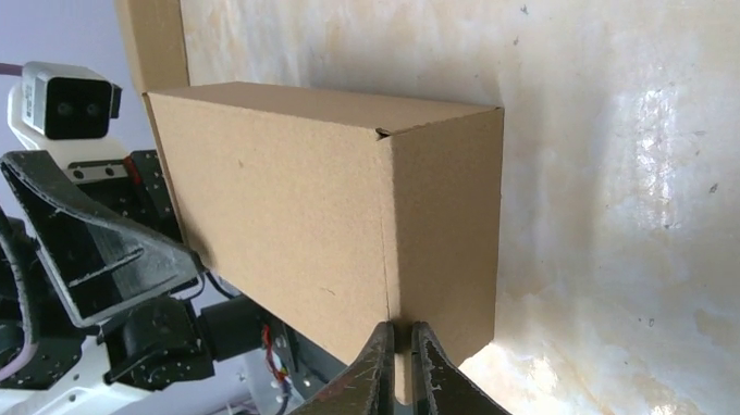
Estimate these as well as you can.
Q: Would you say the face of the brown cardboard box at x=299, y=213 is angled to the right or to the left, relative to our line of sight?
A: Left.
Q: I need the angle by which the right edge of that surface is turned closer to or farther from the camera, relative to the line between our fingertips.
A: 45° closer.
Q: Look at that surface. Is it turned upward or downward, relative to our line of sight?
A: Down.
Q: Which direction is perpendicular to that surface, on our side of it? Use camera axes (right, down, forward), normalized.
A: (-0.77, 0.26, -0.59)
